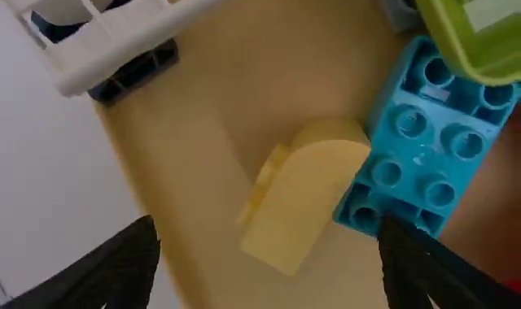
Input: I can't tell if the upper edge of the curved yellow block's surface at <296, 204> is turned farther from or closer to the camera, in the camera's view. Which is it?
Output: closer to the camera
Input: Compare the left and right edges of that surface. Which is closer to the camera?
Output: the right edge
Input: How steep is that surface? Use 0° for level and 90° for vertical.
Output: 1°
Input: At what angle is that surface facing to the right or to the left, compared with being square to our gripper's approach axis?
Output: to the left by 13°
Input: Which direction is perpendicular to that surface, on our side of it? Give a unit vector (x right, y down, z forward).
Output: [-0.24, 0.32, -0.92]
